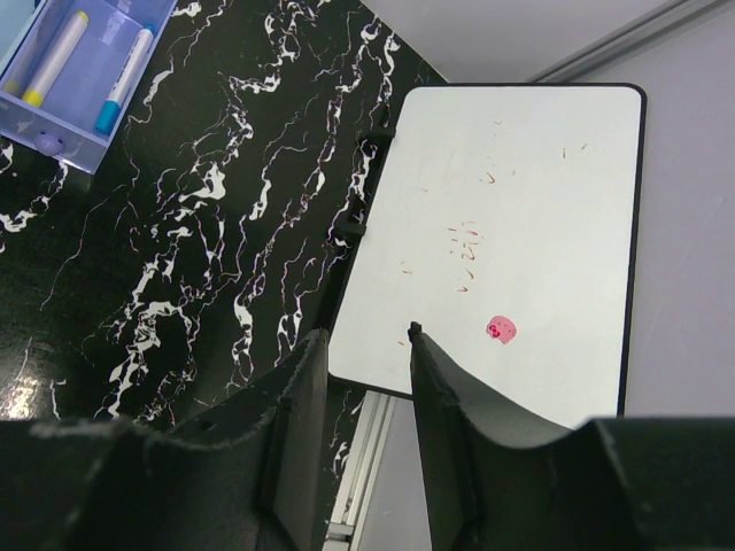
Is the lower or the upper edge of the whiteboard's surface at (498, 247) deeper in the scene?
Upper

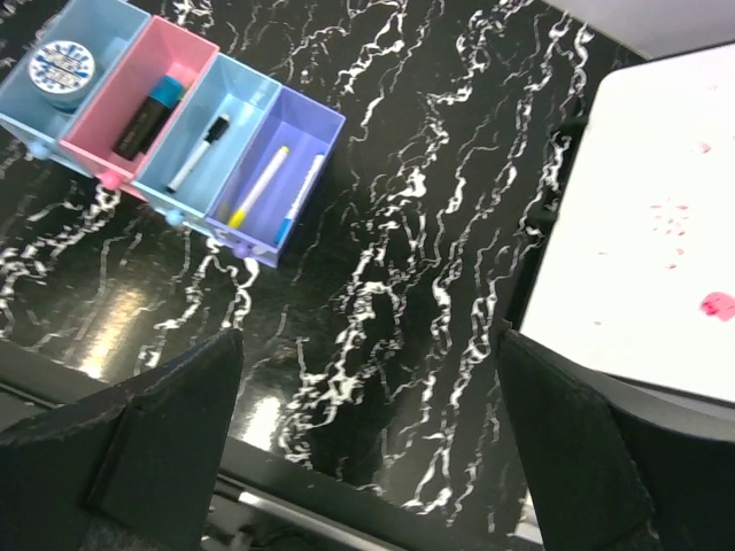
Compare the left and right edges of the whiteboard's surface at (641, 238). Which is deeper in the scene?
Left

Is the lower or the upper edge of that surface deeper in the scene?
Upper

